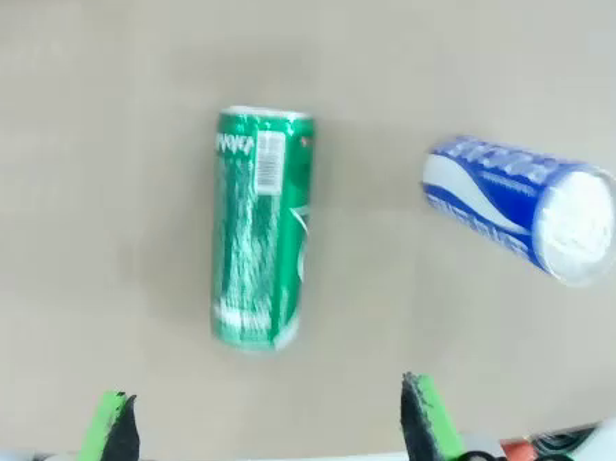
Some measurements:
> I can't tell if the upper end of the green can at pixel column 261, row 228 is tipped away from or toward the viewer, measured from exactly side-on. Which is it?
Toward the viewer
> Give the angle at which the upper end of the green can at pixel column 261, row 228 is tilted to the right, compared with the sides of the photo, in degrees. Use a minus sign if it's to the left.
1
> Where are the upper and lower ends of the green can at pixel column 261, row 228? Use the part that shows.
column 265, row 107 and column 259, row 349
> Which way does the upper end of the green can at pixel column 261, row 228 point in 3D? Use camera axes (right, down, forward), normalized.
(0.05, -0.95, -0.29)
